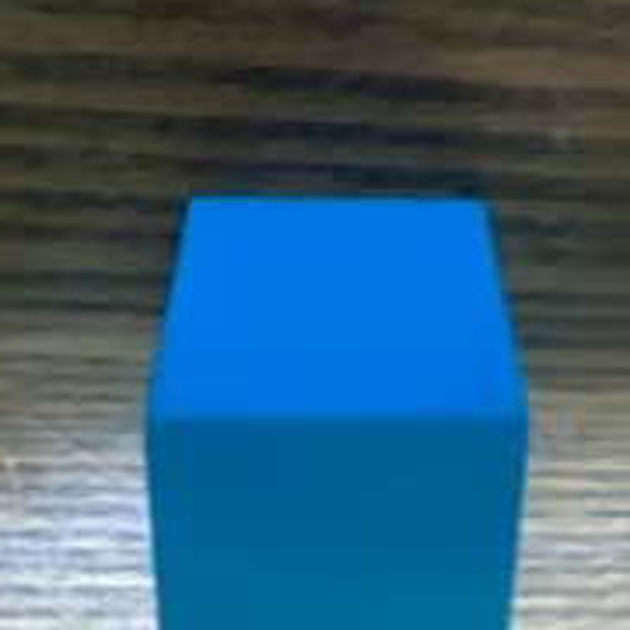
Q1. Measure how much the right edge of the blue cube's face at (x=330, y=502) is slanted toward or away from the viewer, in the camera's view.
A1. away by 1 deg

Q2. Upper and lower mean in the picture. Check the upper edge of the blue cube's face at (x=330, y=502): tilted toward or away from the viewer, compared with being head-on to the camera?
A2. toward

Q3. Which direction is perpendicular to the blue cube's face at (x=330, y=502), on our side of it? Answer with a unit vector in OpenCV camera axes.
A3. (0.00, 0.58, -0.82)

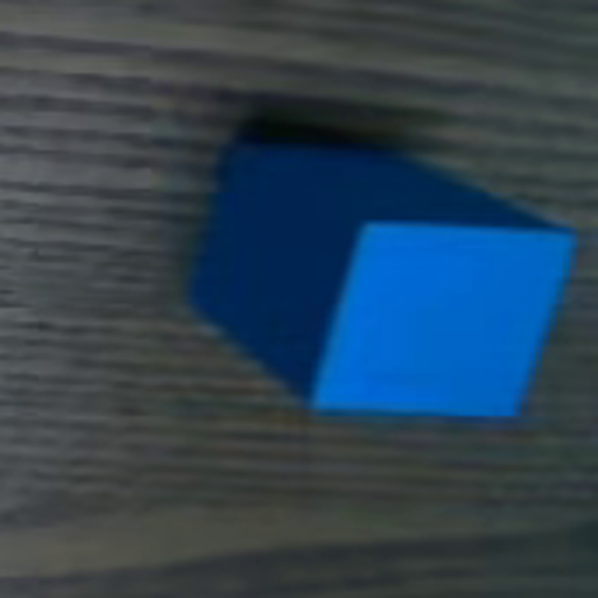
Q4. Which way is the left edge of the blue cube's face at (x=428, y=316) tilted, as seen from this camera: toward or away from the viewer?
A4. toward

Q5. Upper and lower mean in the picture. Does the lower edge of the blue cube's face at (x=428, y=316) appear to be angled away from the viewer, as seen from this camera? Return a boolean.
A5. true

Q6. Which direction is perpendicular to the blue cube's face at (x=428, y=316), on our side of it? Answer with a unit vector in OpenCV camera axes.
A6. (0.52, 0.42, -0.74)

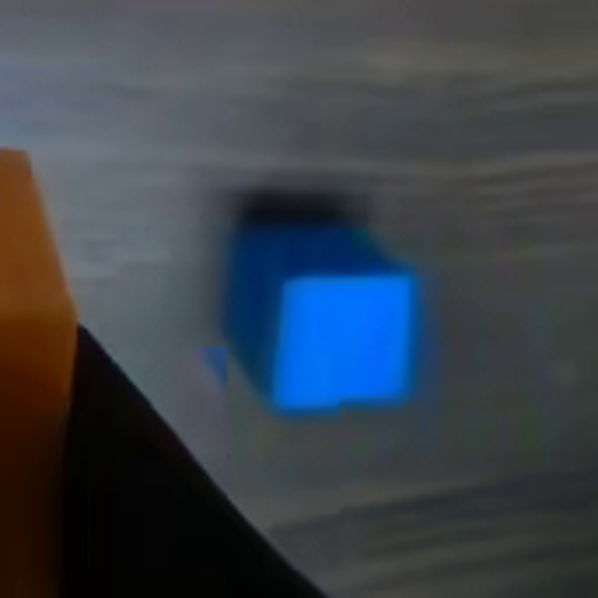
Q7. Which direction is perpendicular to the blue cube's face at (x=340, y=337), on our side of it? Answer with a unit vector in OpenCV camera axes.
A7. (0.38, 0.38, -0.84)

